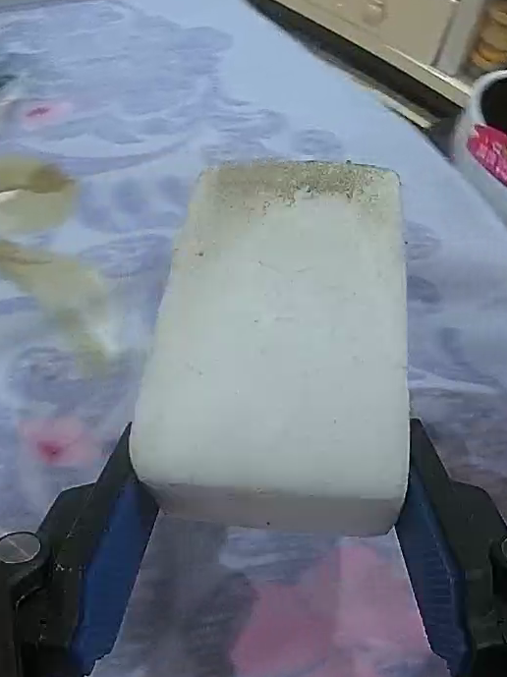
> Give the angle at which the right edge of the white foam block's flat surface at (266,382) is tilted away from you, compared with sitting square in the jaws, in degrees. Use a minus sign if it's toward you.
-7
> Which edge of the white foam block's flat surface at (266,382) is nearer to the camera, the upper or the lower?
lower
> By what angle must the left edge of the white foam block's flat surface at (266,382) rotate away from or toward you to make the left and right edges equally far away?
turn it 8 degrees toward me
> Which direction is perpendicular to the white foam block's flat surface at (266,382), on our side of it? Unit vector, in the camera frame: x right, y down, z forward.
(-0.14, -0.54, -0.83)
